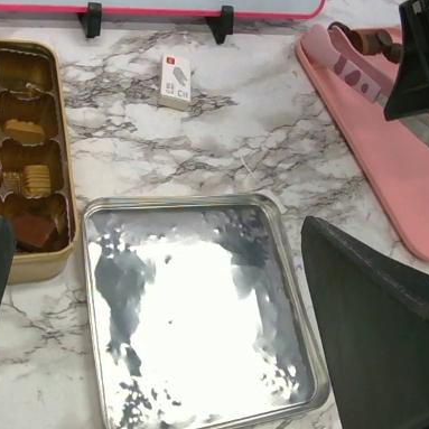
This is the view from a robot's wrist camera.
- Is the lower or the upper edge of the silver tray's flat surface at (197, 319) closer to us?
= Lower
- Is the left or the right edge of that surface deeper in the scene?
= Right
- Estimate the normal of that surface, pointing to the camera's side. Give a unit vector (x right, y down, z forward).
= (0.40, -0.40, -0.83)
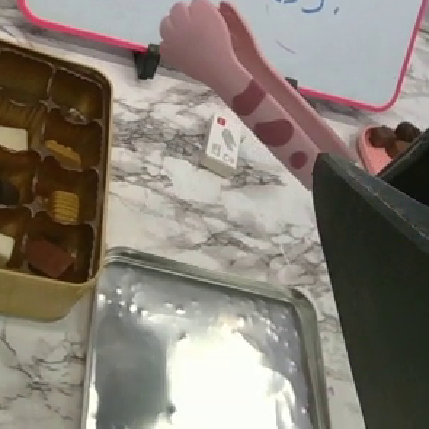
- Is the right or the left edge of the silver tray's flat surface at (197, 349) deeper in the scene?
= Right
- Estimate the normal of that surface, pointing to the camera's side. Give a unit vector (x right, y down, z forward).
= (0.49, -0.47, -0.73)
